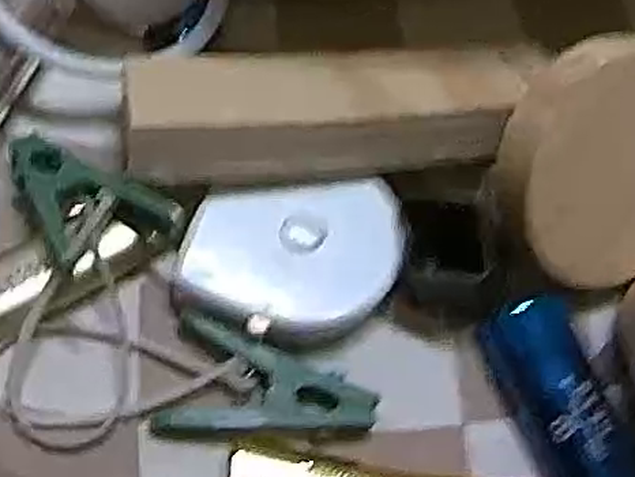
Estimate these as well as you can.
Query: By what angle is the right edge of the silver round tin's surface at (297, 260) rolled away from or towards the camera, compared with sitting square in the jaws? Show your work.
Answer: Normal (right, down, forward): (0.15, -0.33, -0.93)
Line between the fingertips: (1.00, 0.00, 0.03)
Result: away from the camera by 7 degrees
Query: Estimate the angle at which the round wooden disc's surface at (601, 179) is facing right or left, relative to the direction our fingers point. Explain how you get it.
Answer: Normal (right, down, forward): (0.30, 0.37, -0.88)
Fingers: (-0.02, -0.69, 0.73)
Result: right by 17 degrees
